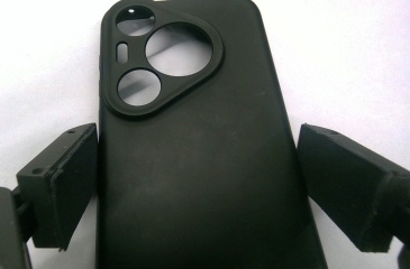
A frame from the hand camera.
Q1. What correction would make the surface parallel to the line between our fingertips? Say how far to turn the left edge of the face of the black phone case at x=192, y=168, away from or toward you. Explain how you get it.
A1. Normal (right, down, forward): [0.10, -0.30, -0.95]
Line between the fingertips: [0.99, 0.00, 0.13]
Result: Turn it 2° toward me

